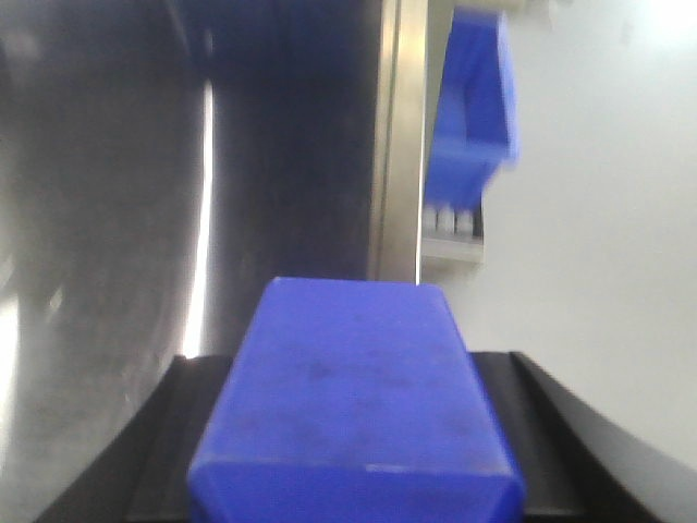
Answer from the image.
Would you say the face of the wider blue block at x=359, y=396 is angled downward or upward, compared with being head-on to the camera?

Upward.

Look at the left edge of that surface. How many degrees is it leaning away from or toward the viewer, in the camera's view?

Toward the viewer by 1°.

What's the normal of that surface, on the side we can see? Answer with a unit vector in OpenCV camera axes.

x=0.00, y=-0.93, z=-0.37

